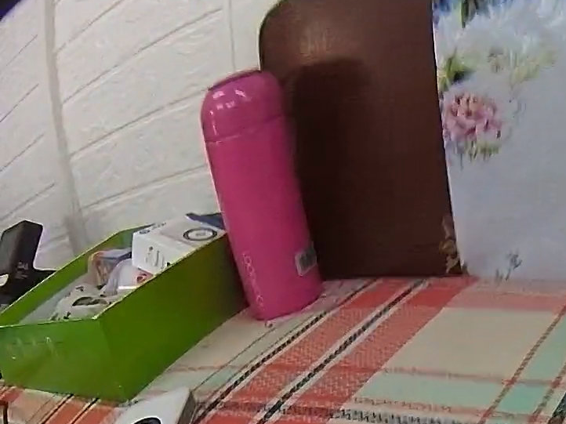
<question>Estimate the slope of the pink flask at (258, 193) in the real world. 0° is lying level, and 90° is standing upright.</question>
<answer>88°</answer>
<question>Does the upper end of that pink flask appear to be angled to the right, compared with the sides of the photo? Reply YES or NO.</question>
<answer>NO</answer>
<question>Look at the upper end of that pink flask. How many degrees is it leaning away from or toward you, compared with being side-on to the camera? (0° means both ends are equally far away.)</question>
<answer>toward me by 10°</answer>
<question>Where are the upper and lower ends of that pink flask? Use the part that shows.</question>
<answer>(234, 75) and (292, 311)</answer>
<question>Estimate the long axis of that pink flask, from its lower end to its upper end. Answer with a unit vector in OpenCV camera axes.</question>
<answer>(-0.29, -0.93, -0.20)</answer>
